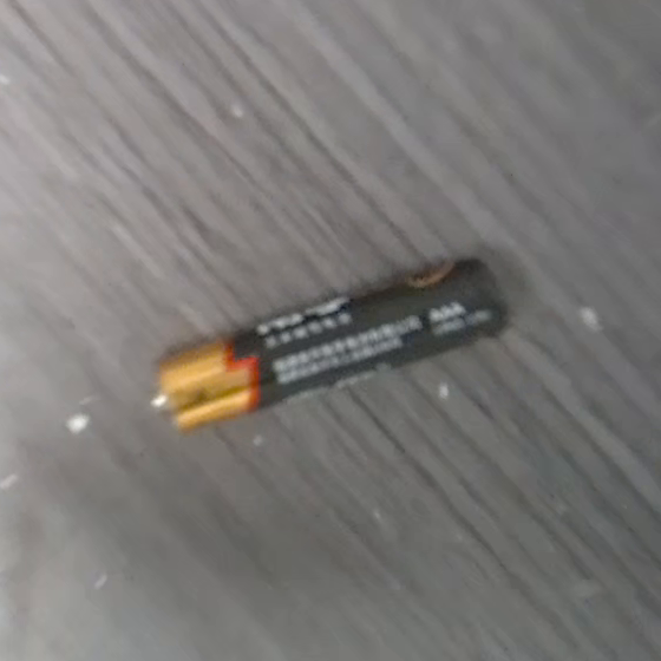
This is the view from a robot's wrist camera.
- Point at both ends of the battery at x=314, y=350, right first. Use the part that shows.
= x=500, y=293 and x=156, y=399
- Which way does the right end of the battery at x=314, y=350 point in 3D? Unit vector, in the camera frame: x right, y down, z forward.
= (0.94, -0.32, 0.15)
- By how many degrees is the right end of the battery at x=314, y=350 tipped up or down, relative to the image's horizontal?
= Up by 17°
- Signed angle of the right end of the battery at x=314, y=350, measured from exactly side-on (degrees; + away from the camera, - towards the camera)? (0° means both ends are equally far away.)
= 8
